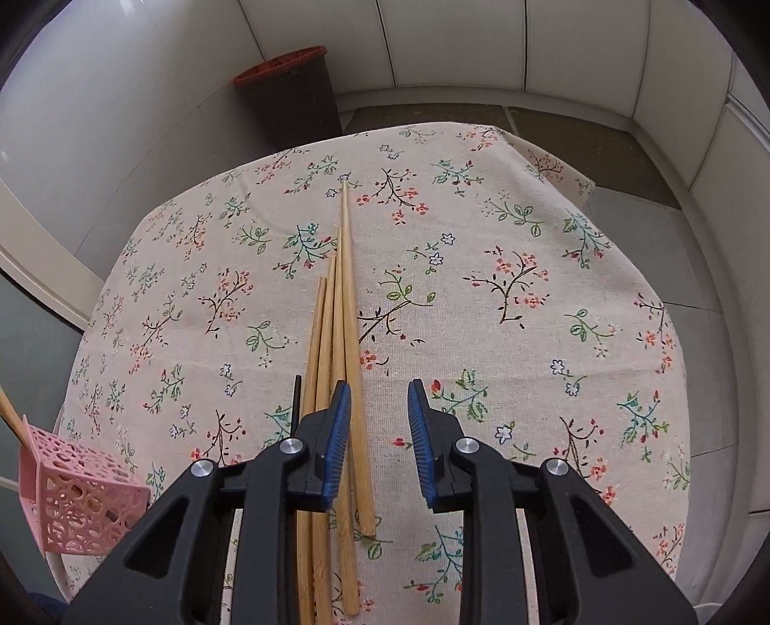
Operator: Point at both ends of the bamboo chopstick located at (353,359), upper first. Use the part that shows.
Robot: (344,181) and (369,535)
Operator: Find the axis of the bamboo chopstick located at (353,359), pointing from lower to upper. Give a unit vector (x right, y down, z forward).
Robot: [-0.11, -0.88, 0.47]
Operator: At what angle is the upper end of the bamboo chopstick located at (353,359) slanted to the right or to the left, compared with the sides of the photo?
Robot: 4 degrees to the left.
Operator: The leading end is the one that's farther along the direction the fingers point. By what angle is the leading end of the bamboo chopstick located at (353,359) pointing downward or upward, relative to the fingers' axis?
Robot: 48 degrees upward.
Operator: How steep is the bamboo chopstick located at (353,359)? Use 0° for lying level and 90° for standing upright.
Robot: 0 degrees.
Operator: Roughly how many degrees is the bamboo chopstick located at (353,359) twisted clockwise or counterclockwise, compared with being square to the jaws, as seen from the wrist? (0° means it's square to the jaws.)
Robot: 8 degrees counterclockwise.
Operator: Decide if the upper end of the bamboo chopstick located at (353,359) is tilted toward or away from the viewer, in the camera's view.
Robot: Away from the viewer.
